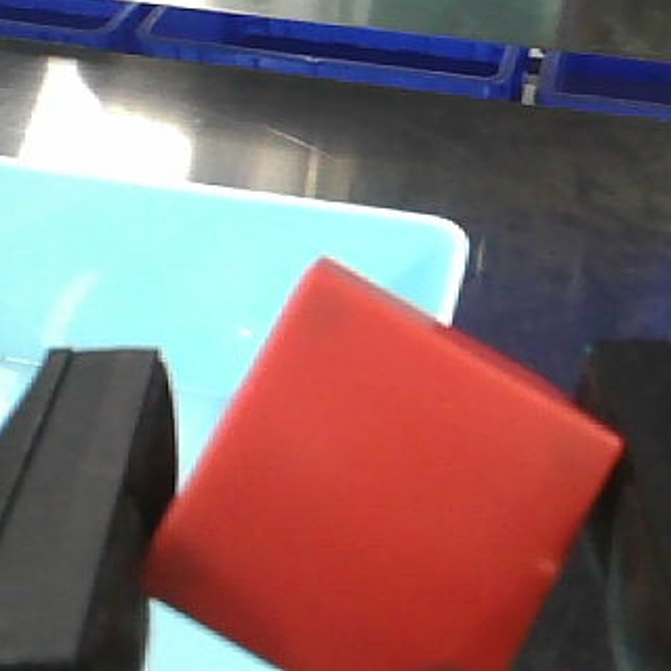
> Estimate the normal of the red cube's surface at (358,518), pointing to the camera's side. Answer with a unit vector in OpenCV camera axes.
x=0.05, y=0.17, z=-0.98
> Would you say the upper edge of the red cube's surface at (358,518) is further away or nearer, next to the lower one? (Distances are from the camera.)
Nearer
